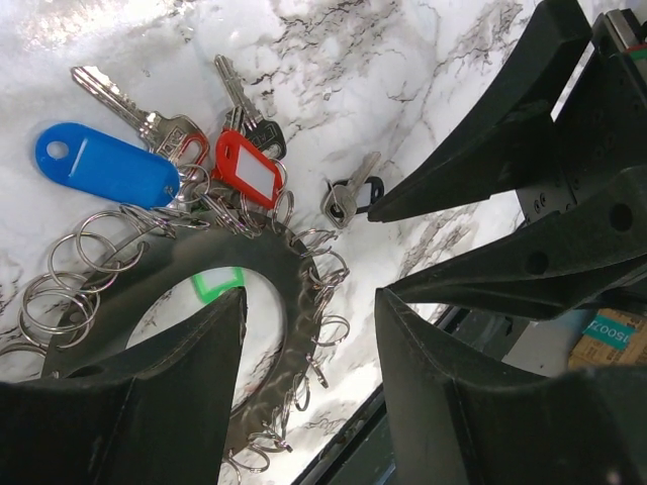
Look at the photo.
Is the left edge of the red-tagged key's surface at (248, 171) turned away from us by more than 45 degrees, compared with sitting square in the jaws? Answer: no
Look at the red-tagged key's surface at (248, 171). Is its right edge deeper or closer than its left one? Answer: deeper
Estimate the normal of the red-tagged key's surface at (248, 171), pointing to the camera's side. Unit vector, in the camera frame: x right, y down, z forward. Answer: [0.91, -0.03, -0.41]
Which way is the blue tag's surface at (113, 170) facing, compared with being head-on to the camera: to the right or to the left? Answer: right
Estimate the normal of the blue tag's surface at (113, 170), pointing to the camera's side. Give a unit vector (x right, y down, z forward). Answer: [0.62, 0.26, -0.74]
